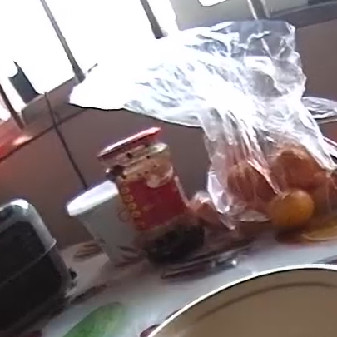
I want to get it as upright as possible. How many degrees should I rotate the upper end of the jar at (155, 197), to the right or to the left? Turn it left by 4°.
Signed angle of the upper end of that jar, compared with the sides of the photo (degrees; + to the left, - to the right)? 21
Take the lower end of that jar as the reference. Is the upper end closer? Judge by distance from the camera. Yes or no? Yes.
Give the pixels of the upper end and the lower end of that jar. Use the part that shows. (131, 136) and (180, 259)
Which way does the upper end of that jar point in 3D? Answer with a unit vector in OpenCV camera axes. (-0.35, -0.93, -0.11)
